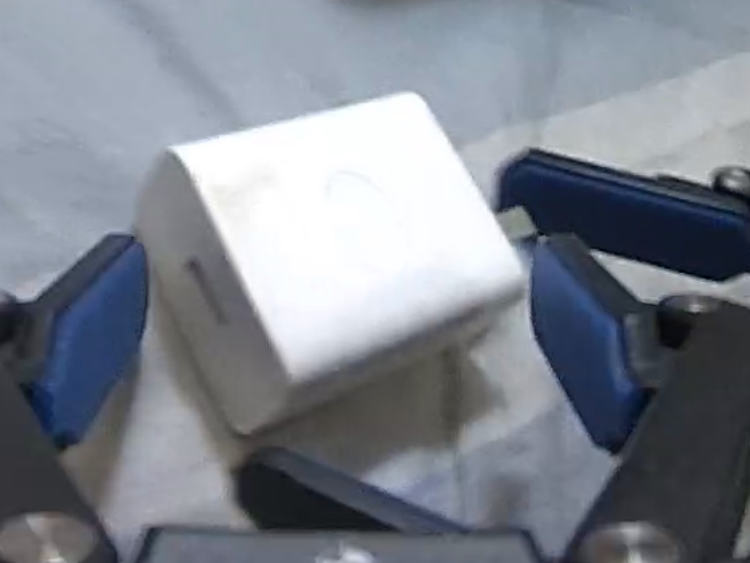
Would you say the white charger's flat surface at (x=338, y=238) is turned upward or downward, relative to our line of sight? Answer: Up.
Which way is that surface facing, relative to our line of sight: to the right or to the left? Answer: Right.
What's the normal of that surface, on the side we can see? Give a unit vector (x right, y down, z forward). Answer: (0.44, -0.38, -0.81)
